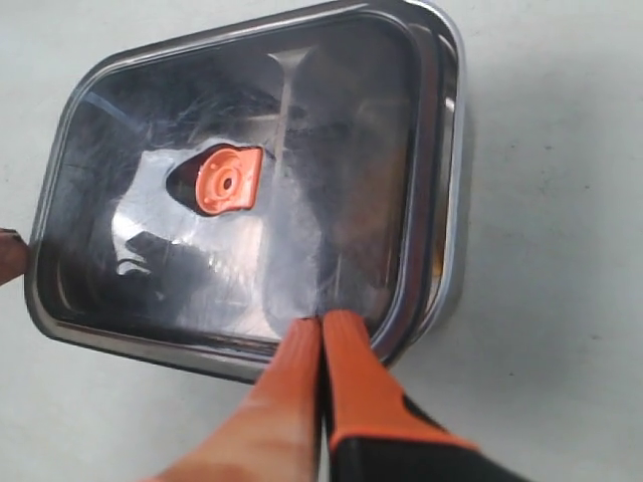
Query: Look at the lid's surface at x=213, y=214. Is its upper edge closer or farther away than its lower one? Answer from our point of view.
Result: Farther away
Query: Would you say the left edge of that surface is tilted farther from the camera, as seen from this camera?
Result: Yes
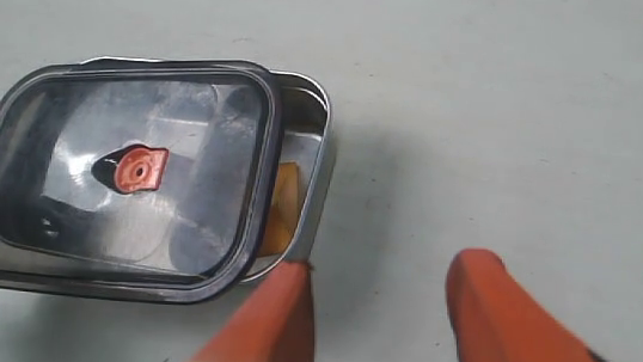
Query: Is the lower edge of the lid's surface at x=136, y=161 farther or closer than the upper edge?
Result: Closer
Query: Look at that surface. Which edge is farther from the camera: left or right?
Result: The left edge
